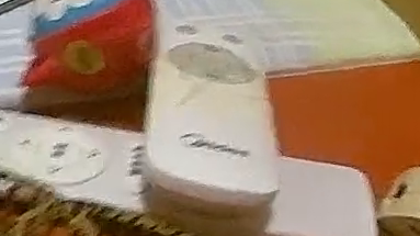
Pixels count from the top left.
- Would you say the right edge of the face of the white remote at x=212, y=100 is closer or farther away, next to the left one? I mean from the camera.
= Farther away
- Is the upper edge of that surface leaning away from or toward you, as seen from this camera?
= Away
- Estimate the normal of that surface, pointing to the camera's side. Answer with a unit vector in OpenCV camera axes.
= (0.25, -0.85, -0.46)
